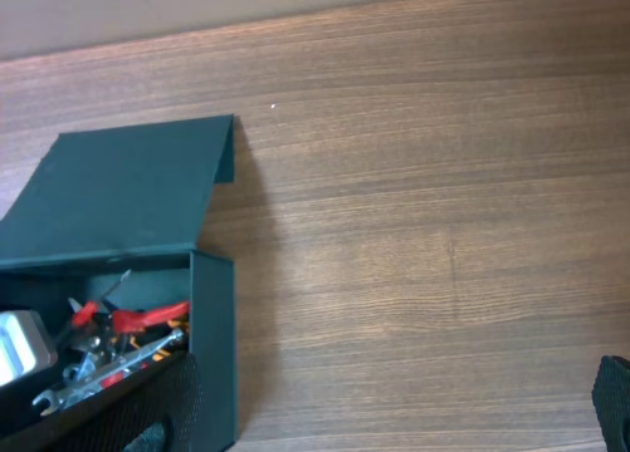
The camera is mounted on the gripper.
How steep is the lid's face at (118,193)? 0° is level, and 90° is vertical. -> 25 degrees
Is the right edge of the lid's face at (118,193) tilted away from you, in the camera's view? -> No
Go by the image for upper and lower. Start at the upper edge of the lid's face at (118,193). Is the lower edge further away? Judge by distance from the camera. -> No
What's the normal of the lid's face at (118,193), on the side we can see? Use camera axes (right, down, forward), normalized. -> x=-0.23, y=-0.60, z=-0.76
